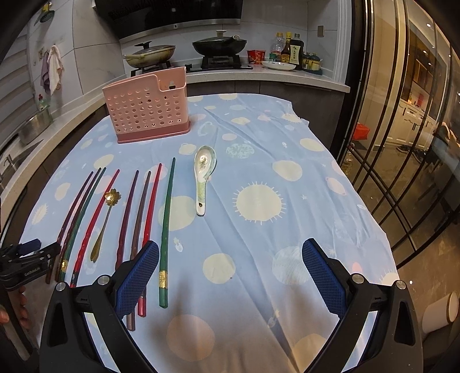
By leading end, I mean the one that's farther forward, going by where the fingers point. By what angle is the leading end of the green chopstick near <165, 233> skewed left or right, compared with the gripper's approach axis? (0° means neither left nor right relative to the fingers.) 10 deg left
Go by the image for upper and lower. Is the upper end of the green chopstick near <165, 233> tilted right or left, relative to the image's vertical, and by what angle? 4 deg right
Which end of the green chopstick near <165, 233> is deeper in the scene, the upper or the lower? upper
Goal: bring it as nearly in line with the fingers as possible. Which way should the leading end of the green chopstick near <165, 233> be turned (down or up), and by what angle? turn it 32 deg down
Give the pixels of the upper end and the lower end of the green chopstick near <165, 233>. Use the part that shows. <174, 157> and <163, 308>
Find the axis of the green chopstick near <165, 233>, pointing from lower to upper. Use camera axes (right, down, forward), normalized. (-0.14, -0.69, 0.71)
